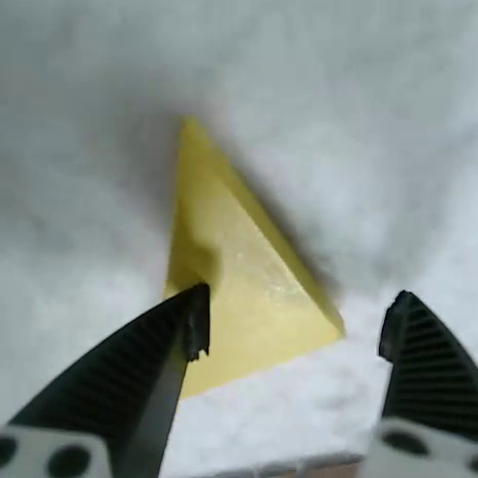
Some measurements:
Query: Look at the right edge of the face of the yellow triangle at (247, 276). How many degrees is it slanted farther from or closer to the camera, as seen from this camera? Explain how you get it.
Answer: Normal (right, down, forward): (-0.10, 0.57, -0.82)
Result: 7 deg closer
